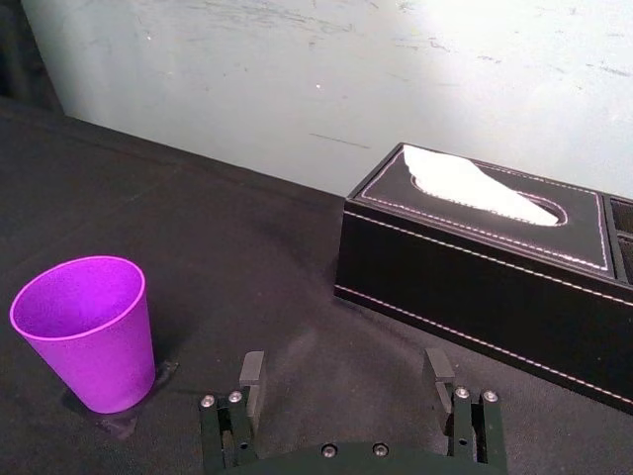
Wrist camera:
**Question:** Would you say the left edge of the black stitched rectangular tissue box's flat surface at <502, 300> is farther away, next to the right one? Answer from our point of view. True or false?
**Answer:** True

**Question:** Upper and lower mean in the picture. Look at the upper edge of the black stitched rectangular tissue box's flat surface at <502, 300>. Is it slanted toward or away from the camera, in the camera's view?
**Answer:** Toward

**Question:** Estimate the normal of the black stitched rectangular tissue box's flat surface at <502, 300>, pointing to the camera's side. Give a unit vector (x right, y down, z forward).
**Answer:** (-0.47, 0.51, -0.72)

